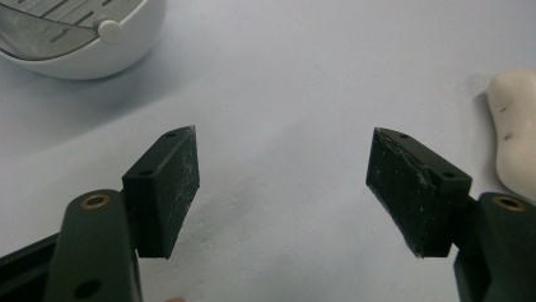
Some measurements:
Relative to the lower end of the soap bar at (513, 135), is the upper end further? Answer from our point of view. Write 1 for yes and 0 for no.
1
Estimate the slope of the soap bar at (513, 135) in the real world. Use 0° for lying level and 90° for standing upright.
1 degree
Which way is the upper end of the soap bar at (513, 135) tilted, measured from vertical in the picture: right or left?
Left
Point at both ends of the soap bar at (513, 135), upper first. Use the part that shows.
(503, 72) and (524, 200)
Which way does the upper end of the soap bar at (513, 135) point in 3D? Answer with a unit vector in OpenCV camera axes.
x=0.26, y=-0.86, z=0.44
